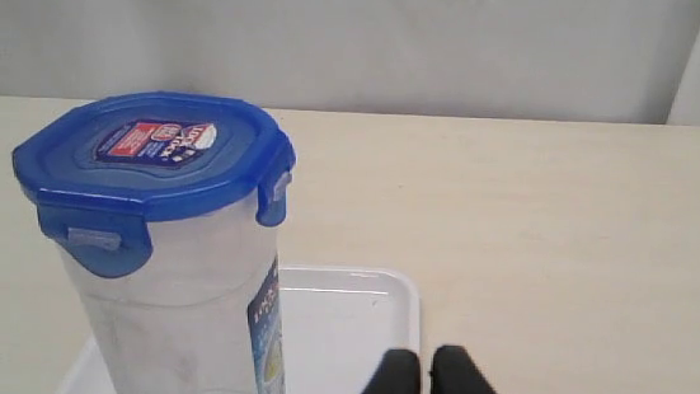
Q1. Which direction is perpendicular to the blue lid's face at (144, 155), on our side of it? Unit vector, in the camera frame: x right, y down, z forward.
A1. [-0.02, -0.86, -0.50]

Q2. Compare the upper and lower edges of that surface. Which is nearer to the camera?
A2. The lower edge

